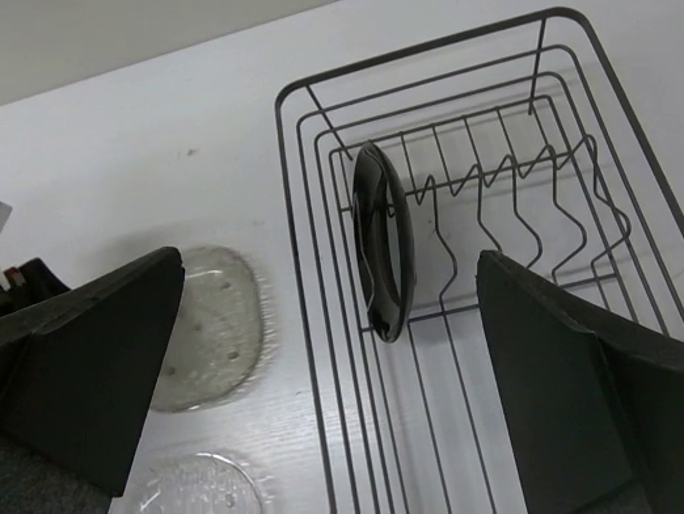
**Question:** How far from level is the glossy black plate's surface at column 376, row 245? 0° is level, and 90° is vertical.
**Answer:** 65 degrees

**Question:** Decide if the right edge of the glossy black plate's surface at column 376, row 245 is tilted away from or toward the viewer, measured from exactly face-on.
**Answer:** toward the viewer

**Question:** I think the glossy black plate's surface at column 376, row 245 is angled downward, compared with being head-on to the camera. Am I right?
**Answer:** yes

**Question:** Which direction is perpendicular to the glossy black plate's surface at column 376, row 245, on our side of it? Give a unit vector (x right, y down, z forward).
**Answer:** [-0.97, 0.10, -0.23]

